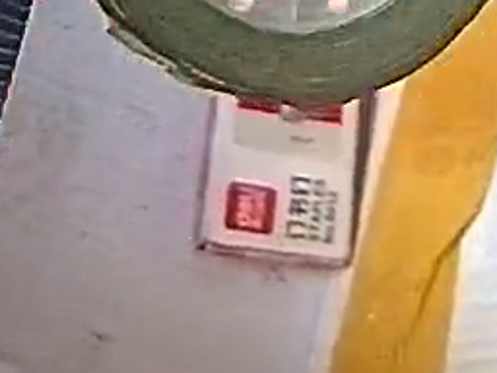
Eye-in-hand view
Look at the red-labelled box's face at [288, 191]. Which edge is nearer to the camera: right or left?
the left edge
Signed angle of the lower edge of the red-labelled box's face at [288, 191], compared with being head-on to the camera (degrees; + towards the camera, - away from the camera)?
9
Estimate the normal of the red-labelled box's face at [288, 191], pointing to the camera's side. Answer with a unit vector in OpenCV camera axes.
x=0.30, y=-0.15, z=-0.94
